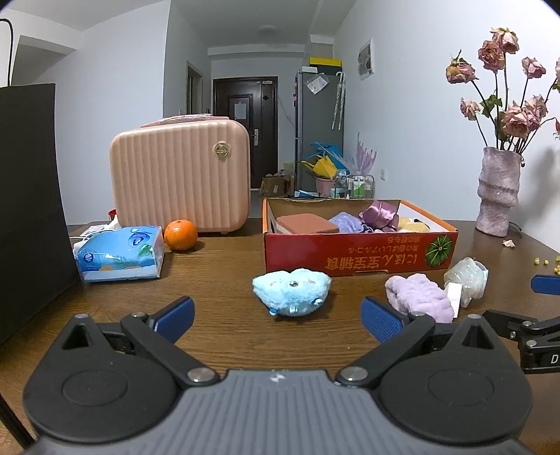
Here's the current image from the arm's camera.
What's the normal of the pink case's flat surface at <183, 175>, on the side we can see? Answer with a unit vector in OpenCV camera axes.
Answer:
x=0.07, y=0.32, z=-0.94
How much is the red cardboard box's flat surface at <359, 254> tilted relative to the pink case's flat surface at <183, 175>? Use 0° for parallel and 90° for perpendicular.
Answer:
3 degrees
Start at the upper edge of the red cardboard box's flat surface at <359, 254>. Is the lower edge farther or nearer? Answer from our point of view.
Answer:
Farther
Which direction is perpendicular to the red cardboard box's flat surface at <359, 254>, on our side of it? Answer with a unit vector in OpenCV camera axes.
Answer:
x=0.05, y=0.36, z=-0.93
